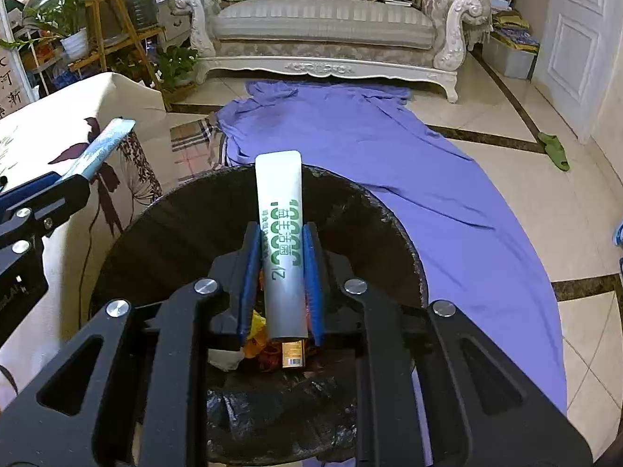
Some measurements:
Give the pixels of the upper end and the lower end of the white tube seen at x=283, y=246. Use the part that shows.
x=278, y=151 and x=288, y=339
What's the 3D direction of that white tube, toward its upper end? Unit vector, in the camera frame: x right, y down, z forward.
[-0.10, -0.90, 0.42]
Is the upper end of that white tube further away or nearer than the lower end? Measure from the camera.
further away
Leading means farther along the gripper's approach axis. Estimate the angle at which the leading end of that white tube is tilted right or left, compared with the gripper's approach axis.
left by 3 deg
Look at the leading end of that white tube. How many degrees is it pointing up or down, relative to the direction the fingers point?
up by 36 deg
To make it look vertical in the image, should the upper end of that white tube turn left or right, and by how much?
turn it right by 3 deg
